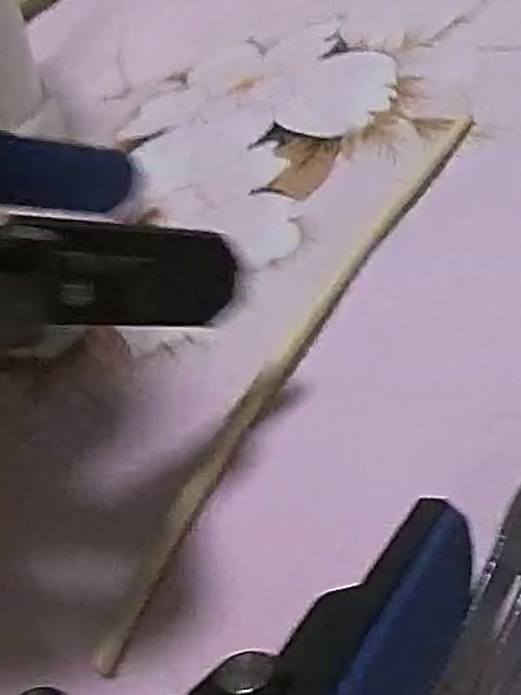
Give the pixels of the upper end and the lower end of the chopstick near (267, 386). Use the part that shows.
(472, 118) and (97, 672)

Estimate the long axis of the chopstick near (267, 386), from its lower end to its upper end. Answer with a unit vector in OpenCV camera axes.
[0.56, -0.72, 0.42]

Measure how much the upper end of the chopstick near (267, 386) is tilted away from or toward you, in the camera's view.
away by 27°

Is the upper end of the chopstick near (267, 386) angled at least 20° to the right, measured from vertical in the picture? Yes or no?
yes

